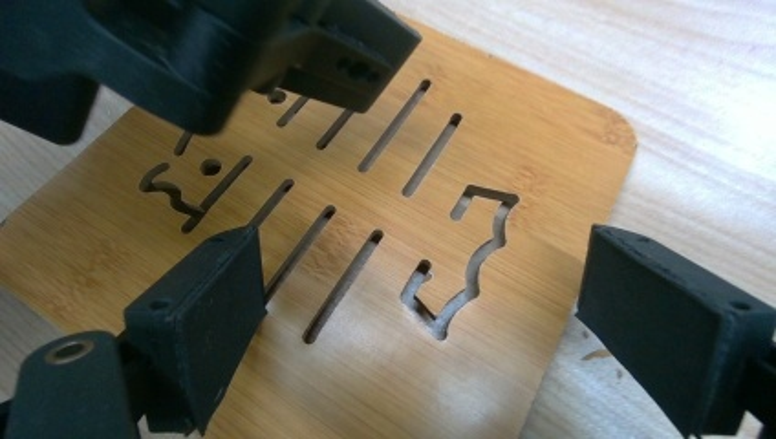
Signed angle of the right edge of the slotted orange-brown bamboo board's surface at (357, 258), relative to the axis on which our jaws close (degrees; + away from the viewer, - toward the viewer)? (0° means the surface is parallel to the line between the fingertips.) -1
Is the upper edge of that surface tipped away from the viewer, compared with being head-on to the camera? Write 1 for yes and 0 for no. 1
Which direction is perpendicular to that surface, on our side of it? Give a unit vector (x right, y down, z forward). [0.00, -0.35, -0.94]
